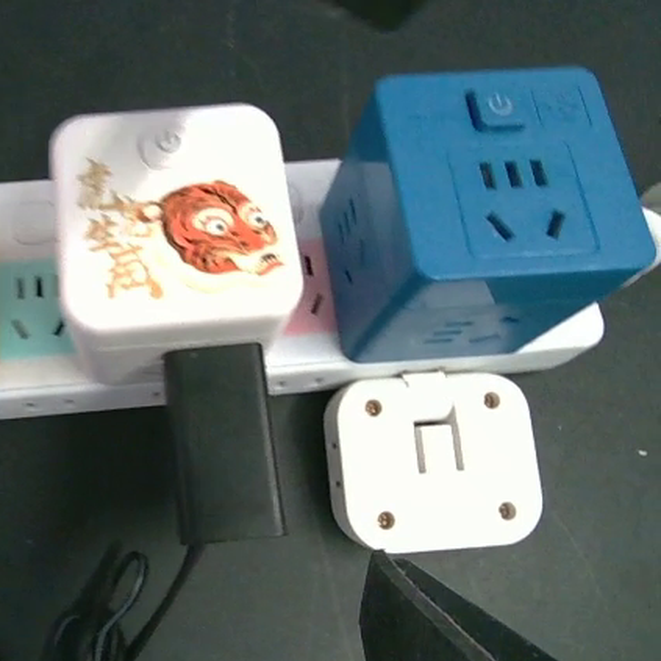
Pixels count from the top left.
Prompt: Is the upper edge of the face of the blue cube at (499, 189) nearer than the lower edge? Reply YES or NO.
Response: NO

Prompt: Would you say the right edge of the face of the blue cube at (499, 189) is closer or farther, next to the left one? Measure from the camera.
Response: Farther.

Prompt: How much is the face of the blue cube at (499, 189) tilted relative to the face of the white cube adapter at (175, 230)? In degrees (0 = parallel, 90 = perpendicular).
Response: 1 degree.

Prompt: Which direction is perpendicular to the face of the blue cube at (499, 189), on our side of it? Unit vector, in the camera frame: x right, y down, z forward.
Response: (0.25, -0.35, -0.90)

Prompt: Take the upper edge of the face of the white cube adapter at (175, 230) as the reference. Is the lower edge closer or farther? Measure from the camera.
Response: Closer.

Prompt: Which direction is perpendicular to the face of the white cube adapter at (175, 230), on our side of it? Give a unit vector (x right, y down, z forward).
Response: (0.26, -0.34, -0.90)

